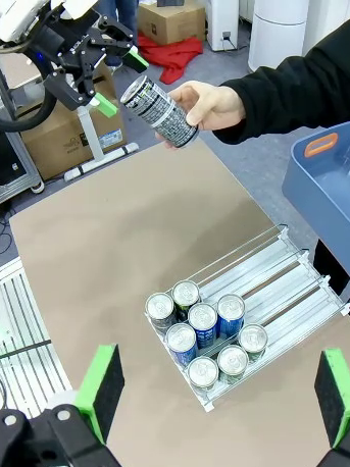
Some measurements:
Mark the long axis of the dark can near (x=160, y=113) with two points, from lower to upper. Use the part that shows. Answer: (x=189, y=143) and (x=131, y=84)
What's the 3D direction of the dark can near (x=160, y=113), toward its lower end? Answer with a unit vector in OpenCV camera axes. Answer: (0.65, 0.51, 0.56)
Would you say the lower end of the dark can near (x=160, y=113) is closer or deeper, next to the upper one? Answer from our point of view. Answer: deeper
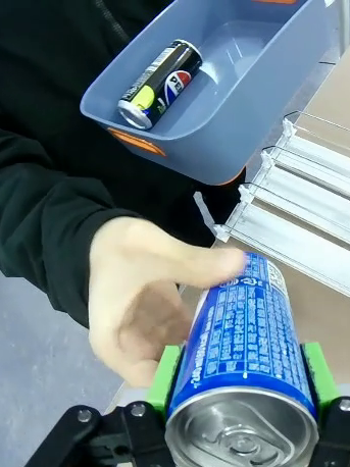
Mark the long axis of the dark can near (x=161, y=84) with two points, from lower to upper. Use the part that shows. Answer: (x=129, y=123) and (x=194, y=46)
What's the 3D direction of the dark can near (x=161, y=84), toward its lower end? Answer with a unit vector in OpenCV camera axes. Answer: (-0.56, 0.83, -0.05)
